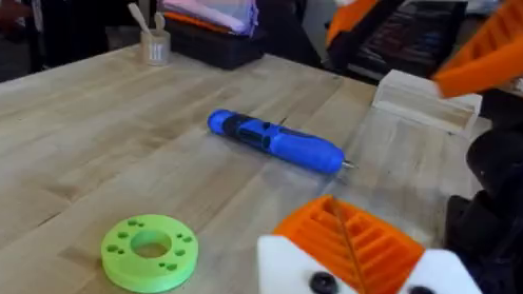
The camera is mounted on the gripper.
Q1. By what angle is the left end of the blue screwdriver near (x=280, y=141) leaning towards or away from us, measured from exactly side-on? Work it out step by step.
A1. Ends: left (x=209, y=116); right (x=353, y=167)
Axis, right to left (right, down, forward): (-0.90, -0.33, 0.28)
Result: 15 degrees away from us

